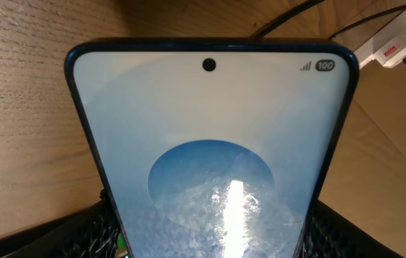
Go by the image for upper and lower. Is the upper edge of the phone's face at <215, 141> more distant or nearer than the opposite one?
Nearer.
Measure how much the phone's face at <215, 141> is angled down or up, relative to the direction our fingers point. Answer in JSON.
{"direction": "down", "degrees": 2}
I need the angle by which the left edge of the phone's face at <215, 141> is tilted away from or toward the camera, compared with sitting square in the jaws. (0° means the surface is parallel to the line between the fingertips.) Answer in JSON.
{"direction": "away", "degrees": 1}
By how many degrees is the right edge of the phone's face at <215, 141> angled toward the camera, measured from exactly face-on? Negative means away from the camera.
1
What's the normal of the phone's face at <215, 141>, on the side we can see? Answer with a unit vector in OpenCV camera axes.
[-0.07, 0.47, -0.88]
